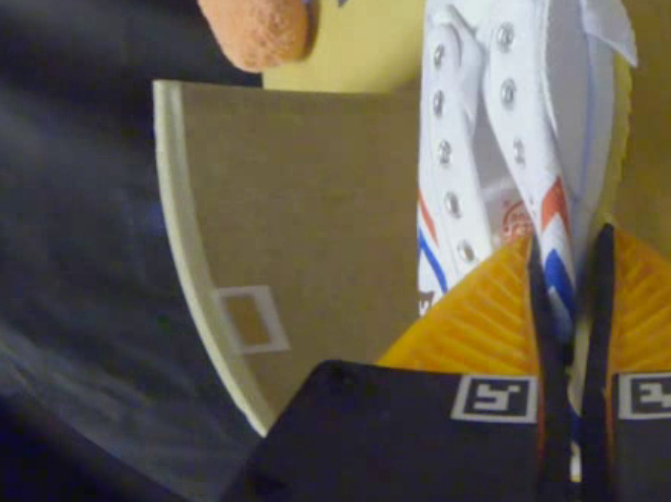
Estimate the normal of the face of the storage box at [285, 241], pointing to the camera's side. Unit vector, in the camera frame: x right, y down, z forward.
x=0.37, y=0.00, z=-0.93
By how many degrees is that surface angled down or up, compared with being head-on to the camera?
1° up
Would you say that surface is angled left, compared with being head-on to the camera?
No
